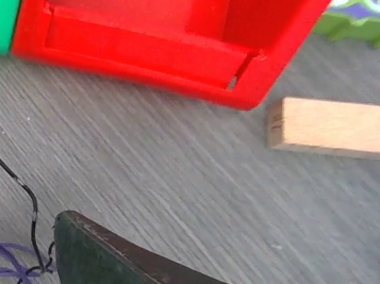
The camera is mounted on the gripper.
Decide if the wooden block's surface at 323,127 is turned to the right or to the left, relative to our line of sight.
right
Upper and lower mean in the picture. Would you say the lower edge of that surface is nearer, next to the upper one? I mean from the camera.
yes
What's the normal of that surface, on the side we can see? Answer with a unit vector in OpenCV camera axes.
[0.38, -0.22, -0.90]
